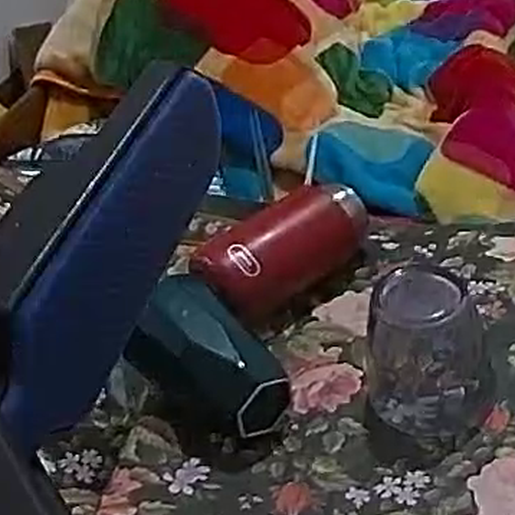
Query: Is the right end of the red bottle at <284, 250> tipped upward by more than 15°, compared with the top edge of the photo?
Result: Yes.
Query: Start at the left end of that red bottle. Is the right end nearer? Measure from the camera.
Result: No.
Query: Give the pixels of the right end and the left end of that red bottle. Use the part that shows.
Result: <362, 203> and <205, 295>
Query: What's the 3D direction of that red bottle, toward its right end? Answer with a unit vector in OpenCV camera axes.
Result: (0.77, -0.47, 0.42)
